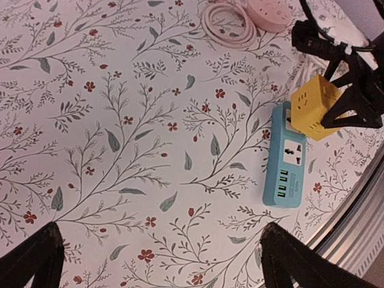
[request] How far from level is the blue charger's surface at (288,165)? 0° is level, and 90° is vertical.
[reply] 1°
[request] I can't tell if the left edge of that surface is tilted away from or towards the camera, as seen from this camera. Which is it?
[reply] towards
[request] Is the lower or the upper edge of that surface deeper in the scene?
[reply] upper
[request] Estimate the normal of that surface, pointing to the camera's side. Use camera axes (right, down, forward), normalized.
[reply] (0.20, -0.23, -0.95)
